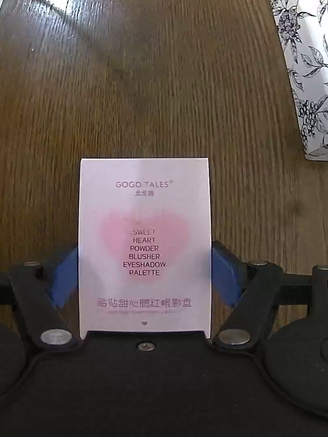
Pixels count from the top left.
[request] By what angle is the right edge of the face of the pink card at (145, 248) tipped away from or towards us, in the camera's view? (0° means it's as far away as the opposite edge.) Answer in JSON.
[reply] {"direction": "away", "degrees": 2}
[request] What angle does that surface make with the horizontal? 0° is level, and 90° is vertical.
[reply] 3°
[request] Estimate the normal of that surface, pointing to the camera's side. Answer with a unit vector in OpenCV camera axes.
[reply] [0.09, -0.07, -0.99]
